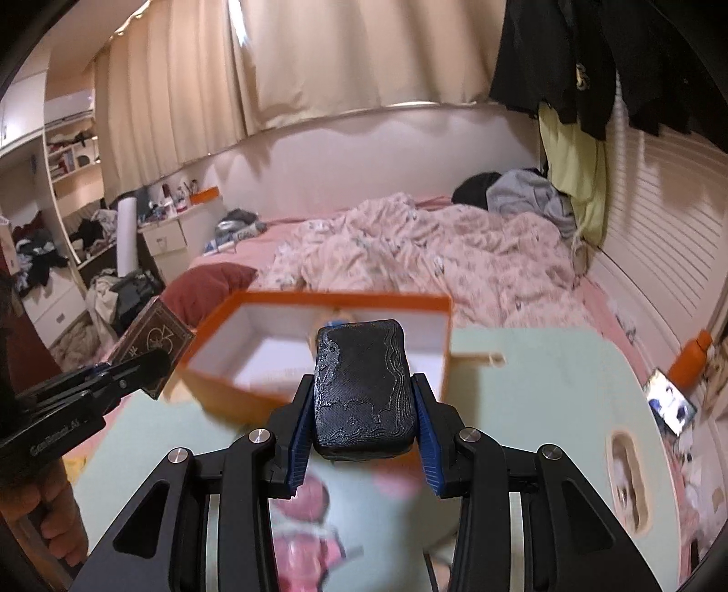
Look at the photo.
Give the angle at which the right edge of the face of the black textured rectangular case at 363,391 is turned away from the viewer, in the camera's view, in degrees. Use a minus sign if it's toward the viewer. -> -6
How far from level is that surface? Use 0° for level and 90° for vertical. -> 12 deg
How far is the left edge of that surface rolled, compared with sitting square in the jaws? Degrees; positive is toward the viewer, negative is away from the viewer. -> -6
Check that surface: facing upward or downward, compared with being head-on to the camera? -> up
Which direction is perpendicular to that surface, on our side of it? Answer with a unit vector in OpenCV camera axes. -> [-0.09, -0.73, -0.68]
